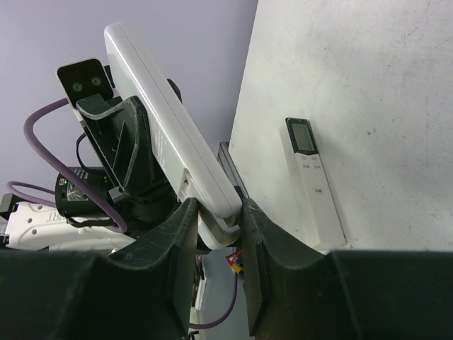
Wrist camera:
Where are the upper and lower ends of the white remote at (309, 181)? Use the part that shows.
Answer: (292, 116) and (326, 250)
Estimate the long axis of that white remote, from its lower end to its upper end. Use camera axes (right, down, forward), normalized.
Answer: [-0.08, -0.86, 0.50]
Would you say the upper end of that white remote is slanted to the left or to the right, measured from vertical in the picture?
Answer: left
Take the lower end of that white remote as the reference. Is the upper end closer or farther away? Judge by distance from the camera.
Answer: farther away
